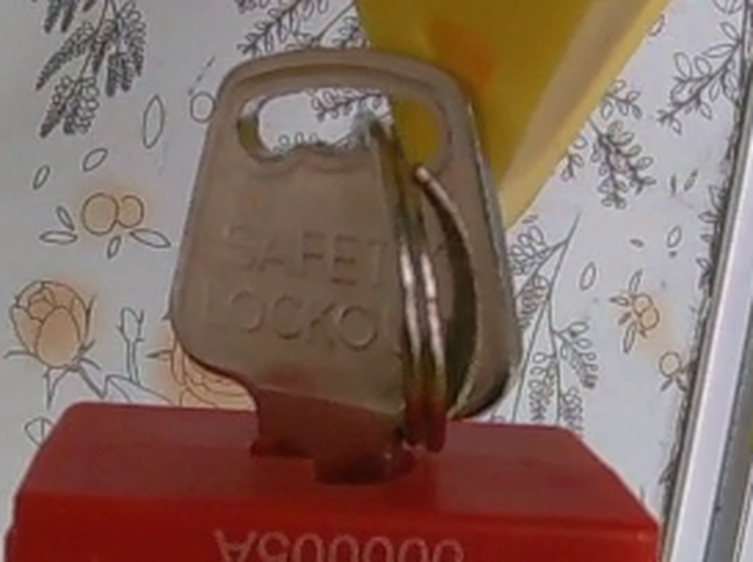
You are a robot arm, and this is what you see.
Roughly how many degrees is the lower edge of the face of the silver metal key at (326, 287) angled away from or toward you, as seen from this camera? 4° away
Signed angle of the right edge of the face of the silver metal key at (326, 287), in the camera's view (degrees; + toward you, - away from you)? 24
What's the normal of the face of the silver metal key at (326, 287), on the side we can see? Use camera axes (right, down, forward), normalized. x=-0.36, y=0.05, z=-0.93
